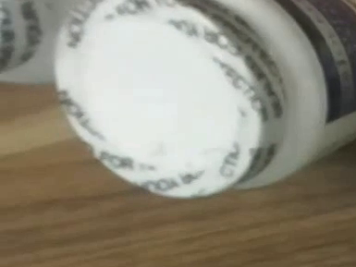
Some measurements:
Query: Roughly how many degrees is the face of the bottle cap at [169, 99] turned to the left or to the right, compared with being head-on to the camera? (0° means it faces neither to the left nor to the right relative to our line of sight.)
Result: 29 deg left
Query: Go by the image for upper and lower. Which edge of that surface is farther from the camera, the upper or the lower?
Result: lower
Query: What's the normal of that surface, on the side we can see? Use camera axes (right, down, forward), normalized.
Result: x=-0.48, y=0.21, z=-0.85
